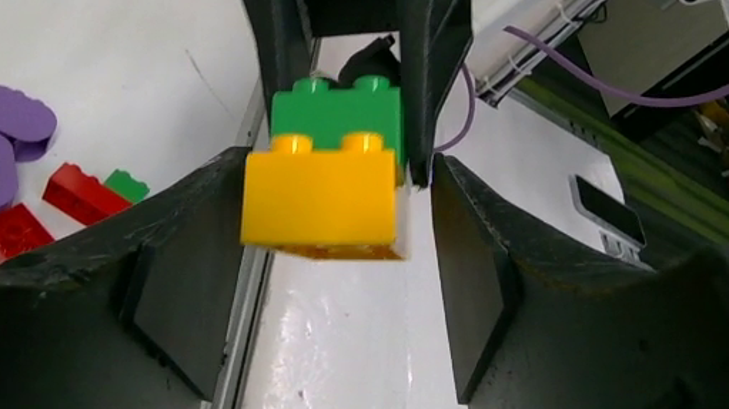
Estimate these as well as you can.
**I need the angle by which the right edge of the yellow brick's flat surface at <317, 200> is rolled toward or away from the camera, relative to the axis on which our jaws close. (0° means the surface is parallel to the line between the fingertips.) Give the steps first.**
Normal (right, down, forward): x=-0.10, y=-0.19, z=-0.98
Line between the fingertips: x=1.00, y=0.01, z=0.00
Result: 6° toward the camera

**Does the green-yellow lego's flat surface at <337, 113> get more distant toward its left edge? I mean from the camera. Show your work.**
Normal (right, down, forward): x=-0.10, y=-0.25, z=-0.96
Result: yes

